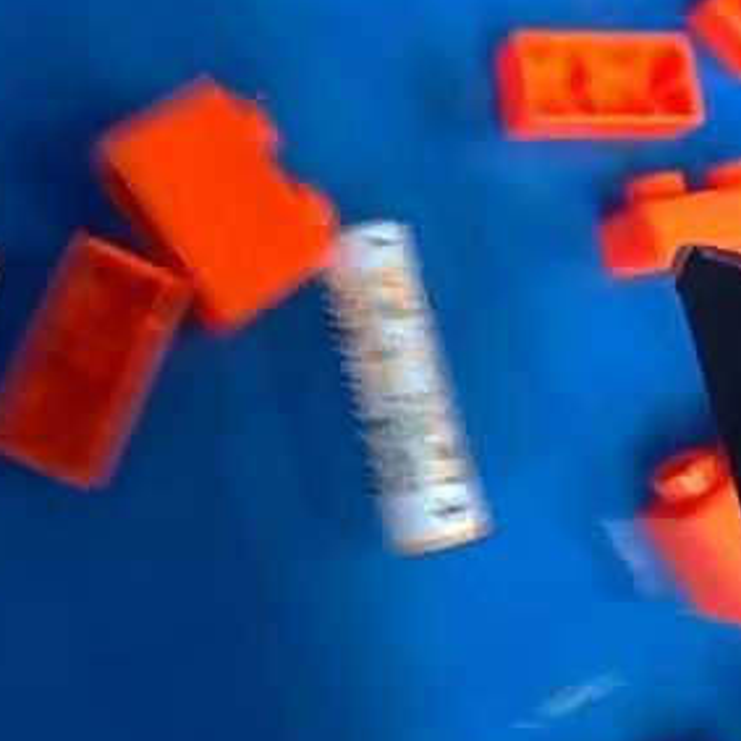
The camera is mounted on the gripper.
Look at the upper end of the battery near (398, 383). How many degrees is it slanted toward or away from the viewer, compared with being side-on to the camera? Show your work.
Ends: upper (354, 225); lower (444, 548)
Axis, lower to upper (right, down, forward): x=-0.26, y=-0.96, z=0.06
Result: 2° away from the viewer
